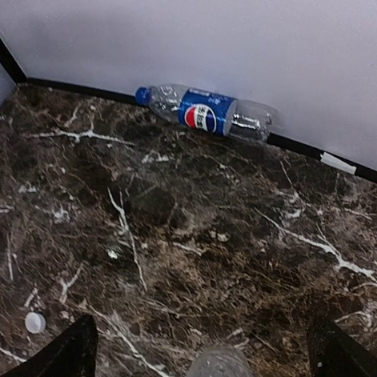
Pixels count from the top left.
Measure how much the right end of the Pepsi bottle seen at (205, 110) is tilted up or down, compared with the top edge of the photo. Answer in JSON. {"direction": "down", "degrees": 15}
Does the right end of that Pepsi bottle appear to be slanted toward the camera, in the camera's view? yes
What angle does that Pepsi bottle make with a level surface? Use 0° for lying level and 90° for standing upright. 0°
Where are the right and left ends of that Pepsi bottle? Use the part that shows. (273, 130) and (135, 94)
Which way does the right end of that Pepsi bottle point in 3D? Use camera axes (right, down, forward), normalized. (0.90, 0.33, -0.30)
